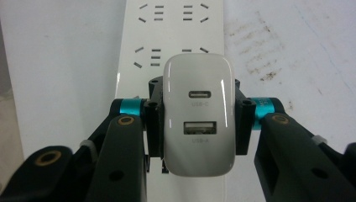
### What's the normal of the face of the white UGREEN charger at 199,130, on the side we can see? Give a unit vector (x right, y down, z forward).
x=-0.04, y=-0.09, z=-1.00

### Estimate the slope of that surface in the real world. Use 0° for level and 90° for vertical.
7°

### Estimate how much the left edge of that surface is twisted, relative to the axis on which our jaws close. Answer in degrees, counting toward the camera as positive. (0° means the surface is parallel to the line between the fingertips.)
-3

